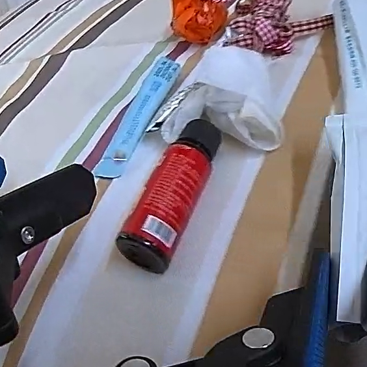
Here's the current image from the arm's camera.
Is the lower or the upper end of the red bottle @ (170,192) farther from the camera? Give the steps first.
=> Ends: lower (136,265); upper (209,121)
Axis, upper to lower (right, down, forward): x=-0.38, y=0.73, z=-0.57
Result: upper
